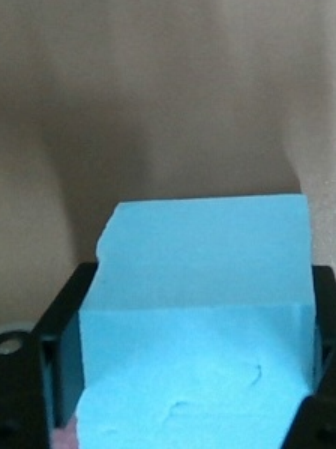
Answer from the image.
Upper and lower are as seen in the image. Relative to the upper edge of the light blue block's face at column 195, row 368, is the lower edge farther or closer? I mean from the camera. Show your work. Normal (right, down, forward): x=-0.15, y=0.37, z=-0.92
Result: Farther
